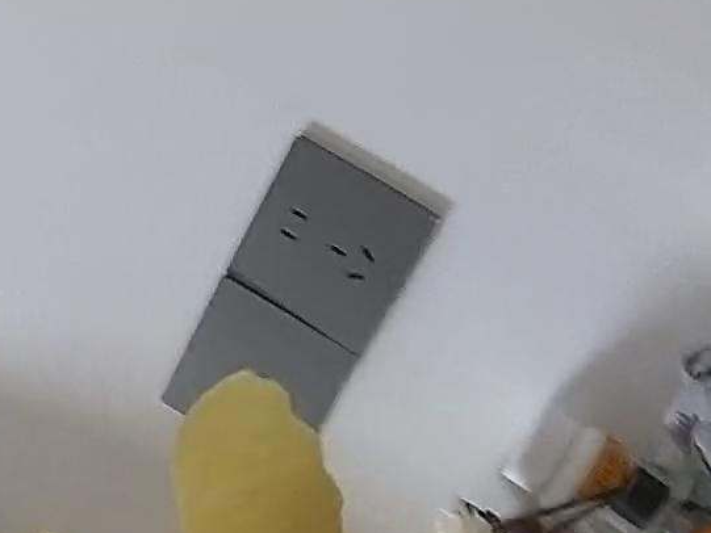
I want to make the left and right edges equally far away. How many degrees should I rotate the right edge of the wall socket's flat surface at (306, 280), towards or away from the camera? Turn it away from the camera by 16 deg.
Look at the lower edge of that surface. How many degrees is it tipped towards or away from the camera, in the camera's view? Away from the camera by 10 deg.
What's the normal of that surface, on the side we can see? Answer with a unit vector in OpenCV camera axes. (-0.23, 0.14, -0.96)
